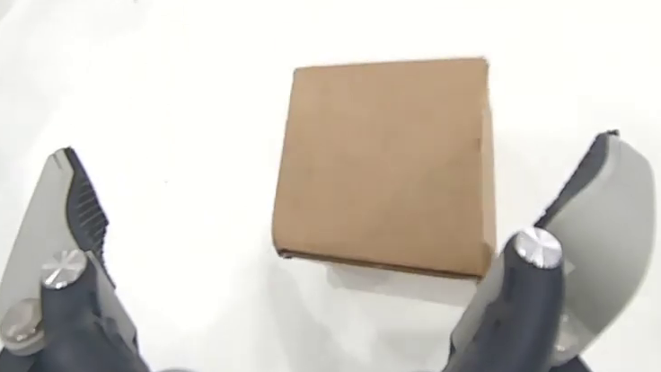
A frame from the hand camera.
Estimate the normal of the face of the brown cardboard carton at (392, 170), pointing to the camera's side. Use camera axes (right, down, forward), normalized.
(-0.30, -0.21, -0.93)
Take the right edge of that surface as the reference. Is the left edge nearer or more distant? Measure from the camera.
More distant.
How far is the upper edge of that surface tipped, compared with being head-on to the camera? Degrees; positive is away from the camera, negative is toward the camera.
14
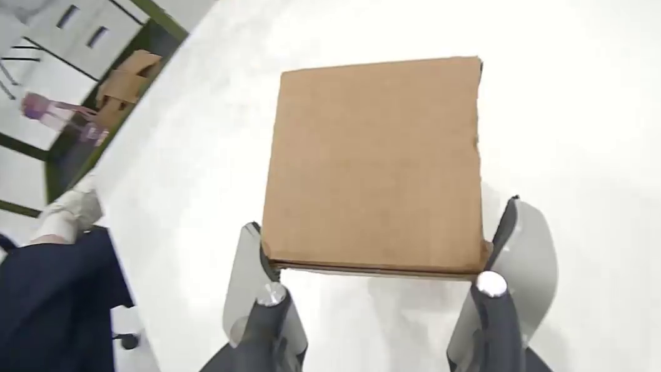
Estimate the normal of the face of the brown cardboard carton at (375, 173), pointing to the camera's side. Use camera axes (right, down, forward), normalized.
(-0.31, -0.30, -0.90)
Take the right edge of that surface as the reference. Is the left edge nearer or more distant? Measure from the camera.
More distant.
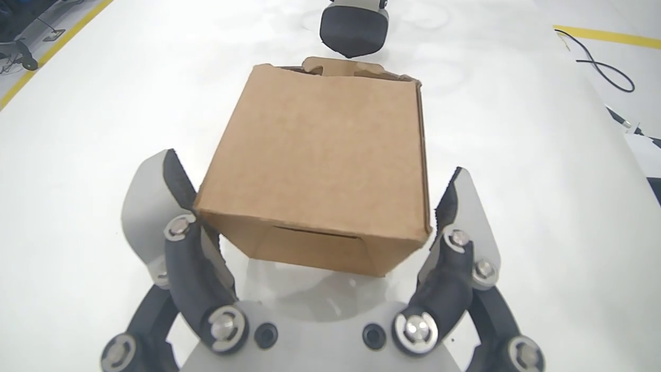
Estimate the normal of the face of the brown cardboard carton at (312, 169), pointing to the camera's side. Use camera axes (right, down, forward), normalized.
(-0.01, -0.44, -0.90)
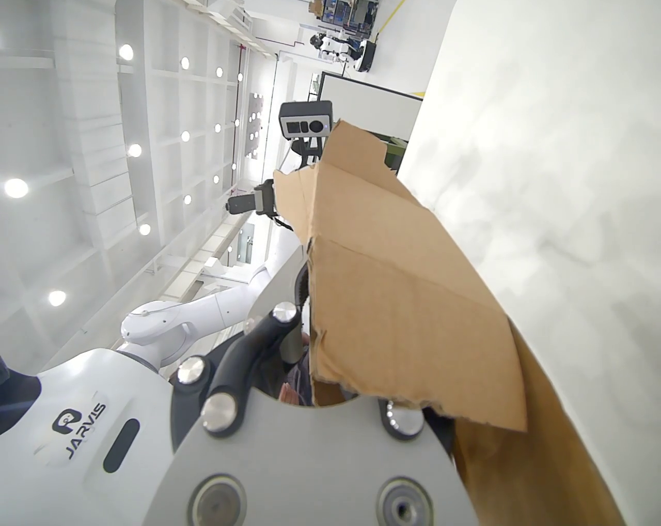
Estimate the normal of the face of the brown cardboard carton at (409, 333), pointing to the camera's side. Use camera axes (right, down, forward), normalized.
(0.34, -0.53, -0.78)
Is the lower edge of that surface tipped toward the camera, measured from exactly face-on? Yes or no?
Yes.
